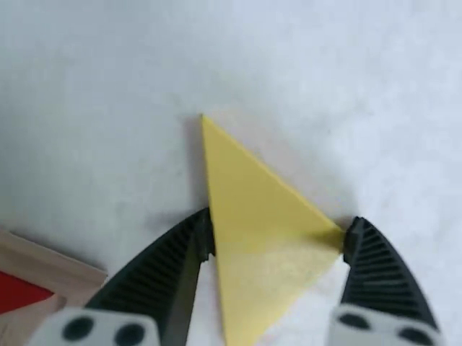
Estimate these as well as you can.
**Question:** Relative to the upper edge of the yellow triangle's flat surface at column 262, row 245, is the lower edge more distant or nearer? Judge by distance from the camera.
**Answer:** More distant.

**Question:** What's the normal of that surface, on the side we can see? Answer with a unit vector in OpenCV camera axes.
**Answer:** (-0.03, 0.27, -0.96)

